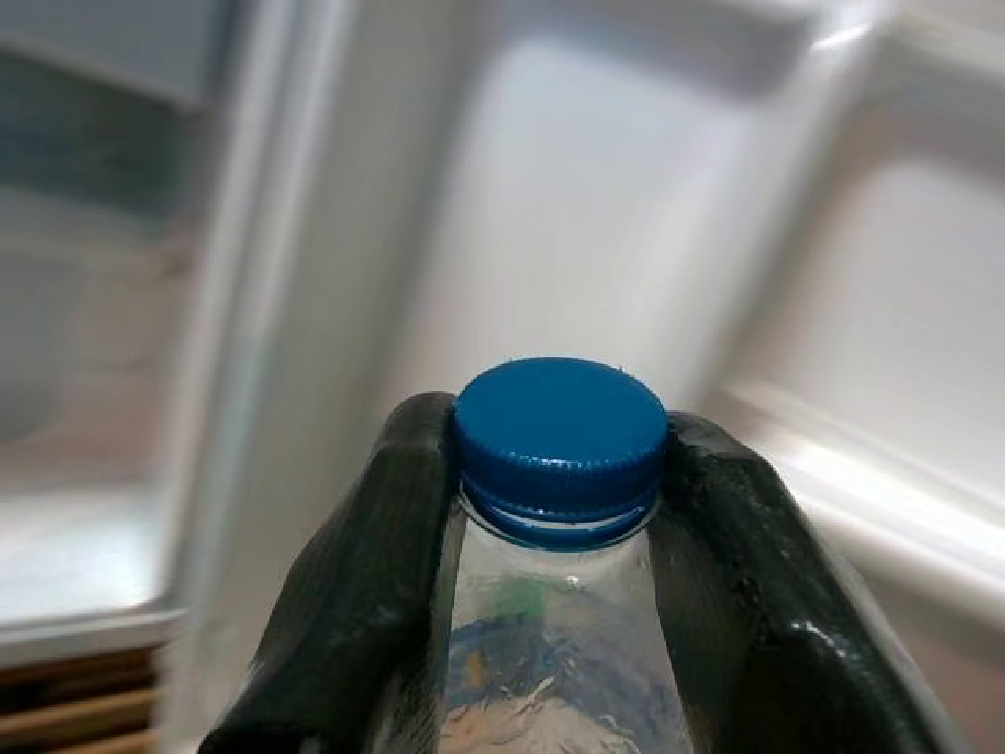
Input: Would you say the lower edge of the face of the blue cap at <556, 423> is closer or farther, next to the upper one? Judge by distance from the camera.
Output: Closer.
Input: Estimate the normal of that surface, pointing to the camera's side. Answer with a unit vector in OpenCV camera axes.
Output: x=0.00, y=-0.89, z=-0.45
